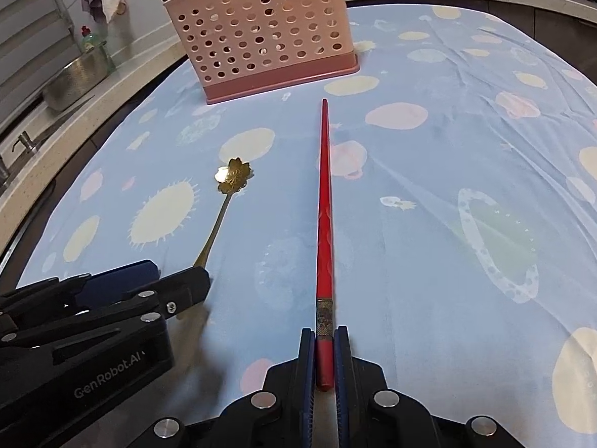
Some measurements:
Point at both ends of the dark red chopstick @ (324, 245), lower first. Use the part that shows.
(324, 391) and (325, 99)
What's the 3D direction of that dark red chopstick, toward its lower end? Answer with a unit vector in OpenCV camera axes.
(-0.06, 0.72, -0.69)
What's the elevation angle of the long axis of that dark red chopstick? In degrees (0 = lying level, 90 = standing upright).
2°
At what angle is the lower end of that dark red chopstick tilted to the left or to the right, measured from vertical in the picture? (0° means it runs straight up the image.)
0°
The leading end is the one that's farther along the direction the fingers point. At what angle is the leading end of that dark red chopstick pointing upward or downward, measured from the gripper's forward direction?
38° up
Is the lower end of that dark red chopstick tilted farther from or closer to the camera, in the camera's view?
closer
